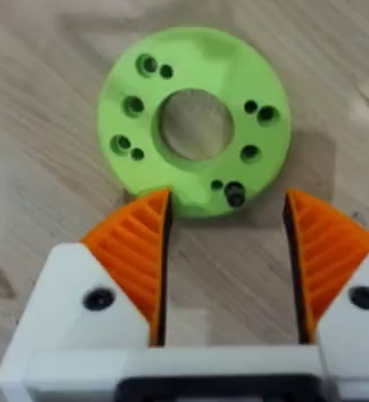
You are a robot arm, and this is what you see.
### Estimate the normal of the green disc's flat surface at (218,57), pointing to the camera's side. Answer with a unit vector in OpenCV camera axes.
x=-0.11, y=0.35, z=-0.93

